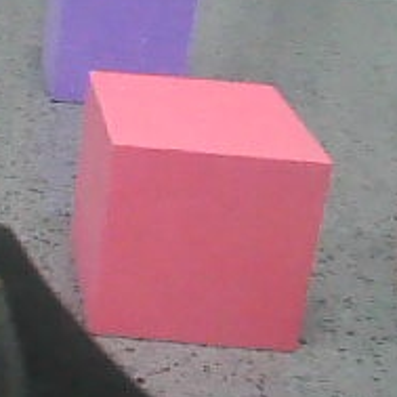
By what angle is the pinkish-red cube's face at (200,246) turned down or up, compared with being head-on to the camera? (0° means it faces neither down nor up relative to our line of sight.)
30 degrees down.
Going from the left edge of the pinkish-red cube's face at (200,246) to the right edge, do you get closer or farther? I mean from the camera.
Farther.
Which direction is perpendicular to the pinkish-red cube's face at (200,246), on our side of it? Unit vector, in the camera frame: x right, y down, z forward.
(0.15, 0.45, -0.88)
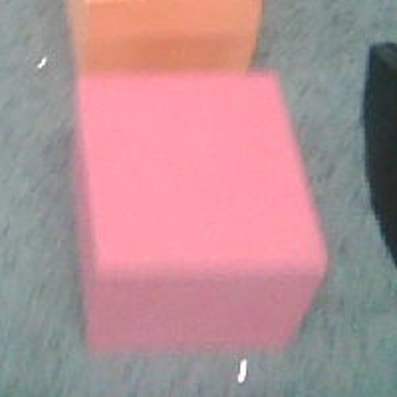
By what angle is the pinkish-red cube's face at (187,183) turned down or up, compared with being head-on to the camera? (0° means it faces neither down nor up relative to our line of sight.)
28 degrees up.
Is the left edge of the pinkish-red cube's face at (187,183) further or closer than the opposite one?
Closer.
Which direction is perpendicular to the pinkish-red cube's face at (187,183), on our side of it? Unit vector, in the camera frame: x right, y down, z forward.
(0.14, -0.46, -0.88)
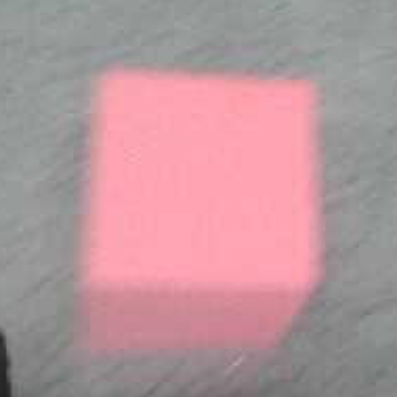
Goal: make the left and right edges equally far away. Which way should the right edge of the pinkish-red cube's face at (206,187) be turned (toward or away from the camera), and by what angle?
Turn it 6 degrees toward the camera.
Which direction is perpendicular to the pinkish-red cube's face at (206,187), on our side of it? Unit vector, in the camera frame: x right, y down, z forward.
(0.09, -0.39, -0.92)
